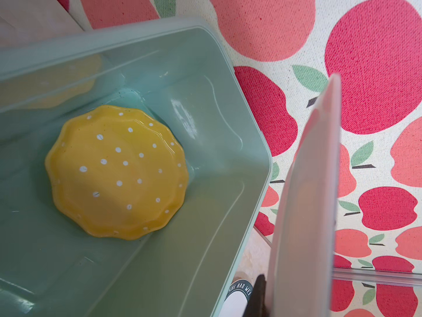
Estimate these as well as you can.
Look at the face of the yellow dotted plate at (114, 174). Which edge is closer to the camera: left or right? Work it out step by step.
Normal (right, down, forward): x=0.70, y=-0.15, z=-0.70
Result: The left edge.
